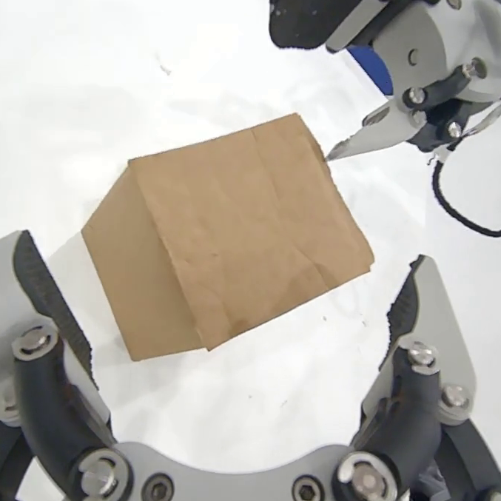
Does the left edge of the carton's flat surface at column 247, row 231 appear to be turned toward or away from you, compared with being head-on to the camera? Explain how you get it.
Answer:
Normal (right, down, forward): x=0.32, y=-0.24, z=-0.92
Result: Toward
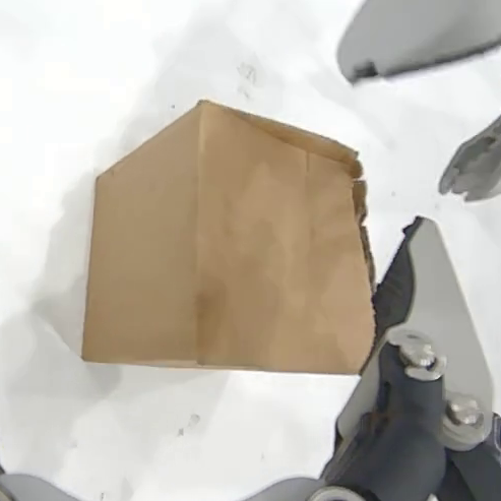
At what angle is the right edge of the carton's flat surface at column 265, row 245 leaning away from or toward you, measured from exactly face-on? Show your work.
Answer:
Normal (right, down, forward): x=0.67, y=-0.20, z=-0.72
Result: Away by 45°
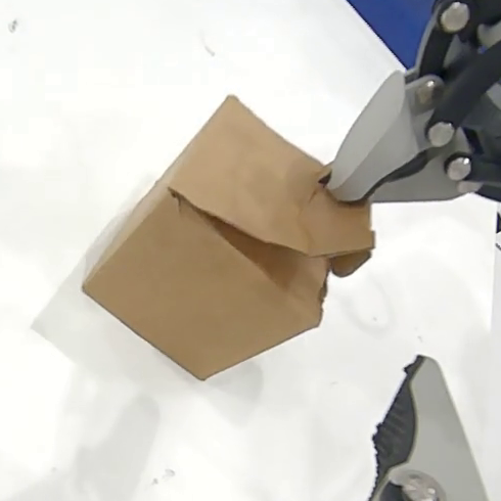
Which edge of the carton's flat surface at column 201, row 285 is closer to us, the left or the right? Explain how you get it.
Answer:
Normal (right, down, forward): x=-0.25, y=0.60, z=-0.76
Result: Right
